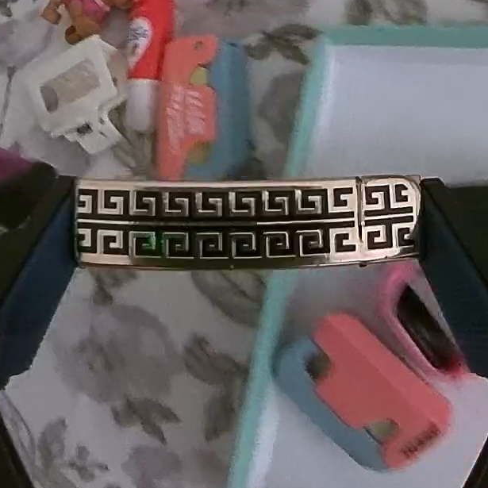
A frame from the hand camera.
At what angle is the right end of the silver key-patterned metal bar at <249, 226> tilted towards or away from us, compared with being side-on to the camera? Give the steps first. Ends: right <422, 213>; left <75, 224>
Axis, left to right (right, down, forward): x=1.00, y=-0.03, z=0.03
Result: away by 3°
